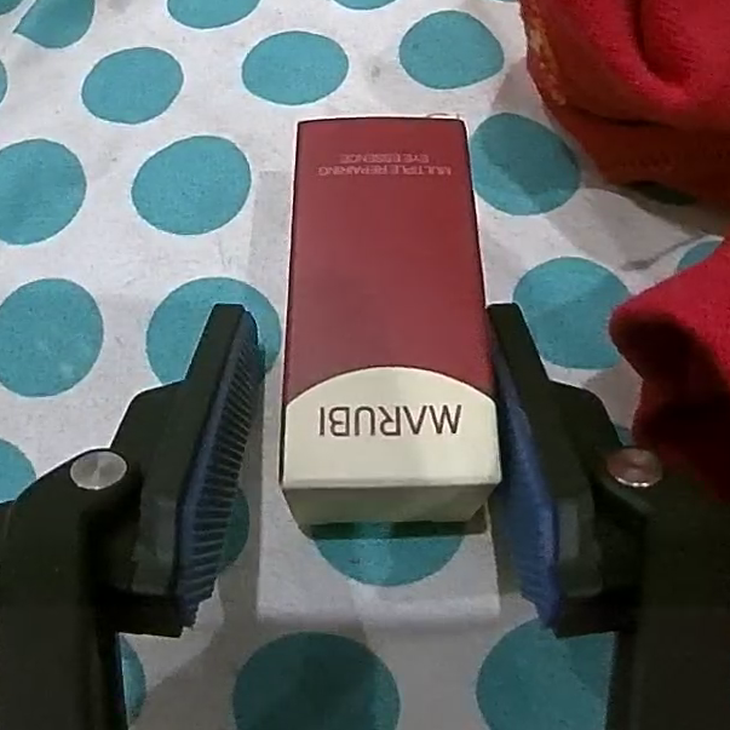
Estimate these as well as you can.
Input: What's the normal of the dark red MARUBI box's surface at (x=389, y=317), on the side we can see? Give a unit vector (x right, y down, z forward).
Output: (0.00, -0.34, -0.94)
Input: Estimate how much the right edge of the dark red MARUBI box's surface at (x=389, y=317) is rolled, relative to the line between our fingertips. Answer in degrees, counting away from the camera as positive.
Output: 0
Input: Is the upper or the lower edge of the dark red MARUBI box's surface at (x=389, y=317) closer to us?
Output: the lower edge
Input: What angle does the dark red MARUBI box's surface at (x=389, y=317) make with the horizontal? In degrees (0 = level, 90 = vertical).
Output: 1°
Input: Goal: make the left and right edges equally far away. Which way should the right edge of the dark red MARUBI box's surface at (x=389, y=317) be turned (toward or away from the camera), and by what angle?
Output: turn it 2° toward the camera
